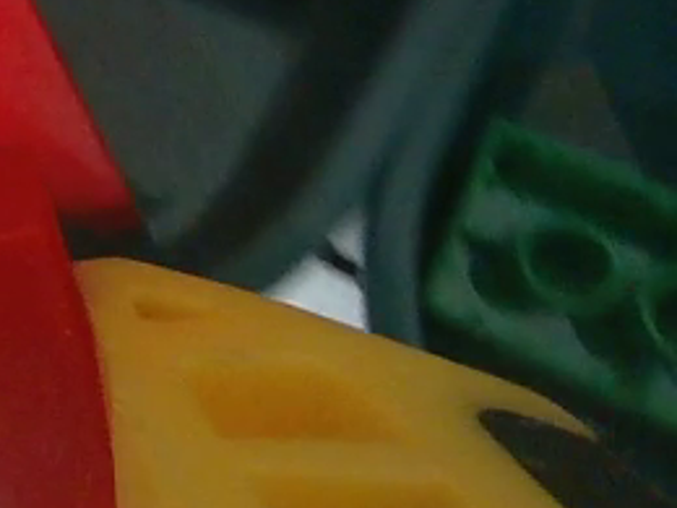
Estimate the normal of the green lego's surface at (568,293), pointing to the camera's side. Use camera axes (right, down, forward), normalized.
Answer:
[0.19, -0.14, -0.97]
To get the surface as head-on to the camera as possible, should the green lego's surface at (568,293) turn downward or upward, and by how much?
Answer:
turn it 8° downward
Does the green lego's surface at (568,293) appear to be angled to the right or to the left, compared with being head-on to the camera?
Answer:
to the right
